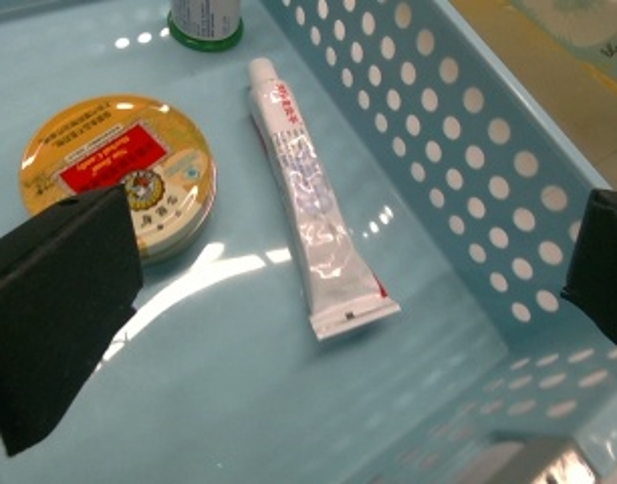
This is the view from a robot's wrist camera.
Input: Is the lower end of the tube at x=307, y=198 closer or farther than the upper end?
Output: closer
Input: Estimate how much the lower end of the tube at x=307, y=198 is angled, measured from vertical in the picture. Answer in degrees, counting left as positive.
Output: -20
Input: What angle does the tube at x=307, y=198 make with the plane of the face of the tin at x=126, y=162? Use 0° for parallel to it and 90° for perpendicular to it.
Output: 1°
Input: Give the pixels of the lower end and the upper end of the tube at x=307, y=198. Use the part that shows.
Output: x=355, y=328 and x=255, y=59
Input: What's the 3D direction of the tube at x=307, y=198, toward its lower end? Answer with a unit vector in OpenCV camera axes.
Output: [0.32, 0.90, -0.28]
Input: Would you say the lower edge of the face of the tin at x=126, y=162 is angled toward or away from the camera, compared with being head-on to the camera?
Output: toward the camera
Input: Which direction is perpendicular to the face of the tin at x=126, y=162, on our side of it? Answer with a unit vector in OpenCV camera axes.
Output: [0.15, -0.36, -0.92]
